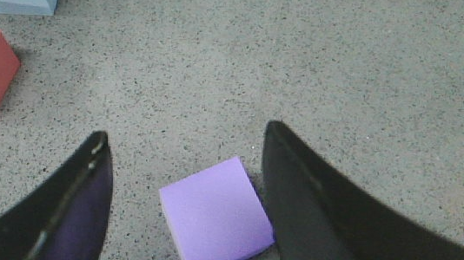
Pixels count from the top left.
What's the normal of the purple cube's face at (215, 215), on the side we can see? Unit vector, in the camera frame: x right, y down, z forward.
x=0.11, y=-0.34, z=-0.93

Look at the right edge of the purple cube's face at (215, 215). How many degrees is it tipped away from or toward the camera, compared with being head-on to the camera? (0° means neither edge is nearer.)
5° away

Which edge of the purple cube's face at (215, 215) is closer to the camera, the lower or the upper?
lower

